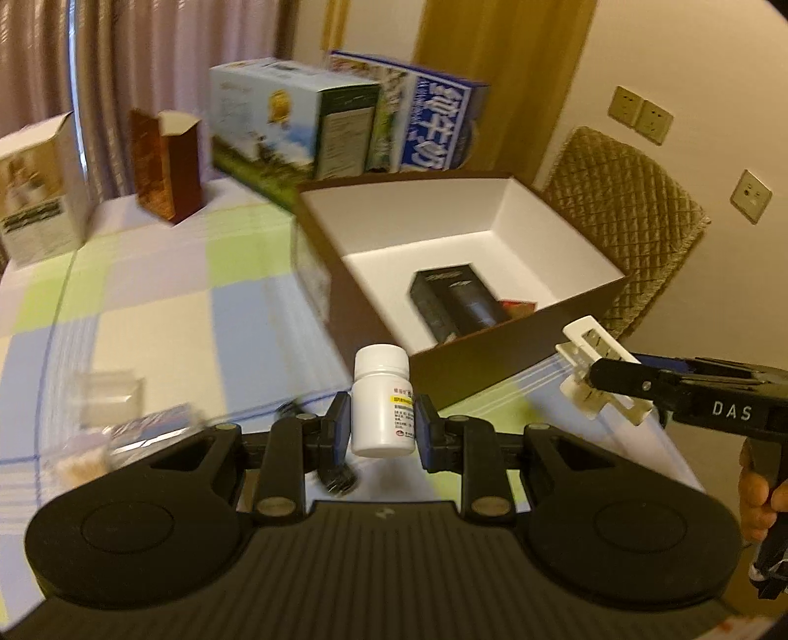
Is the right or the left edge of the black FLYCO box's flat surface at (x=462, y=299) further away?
Right.

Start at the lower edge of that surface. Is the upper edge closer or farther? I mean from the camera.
Farther.

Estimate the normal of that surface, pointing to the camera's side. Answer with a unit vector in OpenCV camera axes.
(0.18, -0.65, -0.74)

